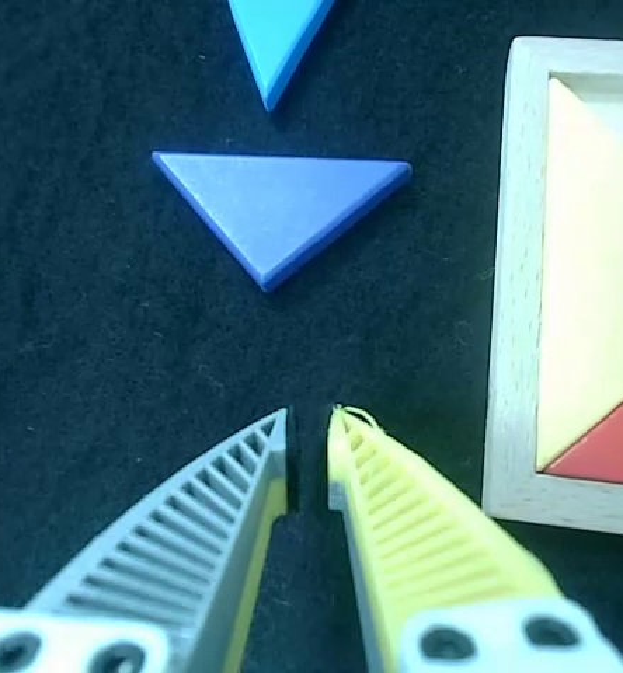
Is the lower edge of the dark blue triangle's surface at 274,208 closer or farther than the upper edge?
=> Closer
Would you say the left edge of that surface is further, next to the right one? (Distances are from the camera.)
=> Yes
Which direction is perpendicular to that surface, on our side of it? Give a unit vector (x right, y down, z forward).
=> [-0.11, -0.23, -0.97]
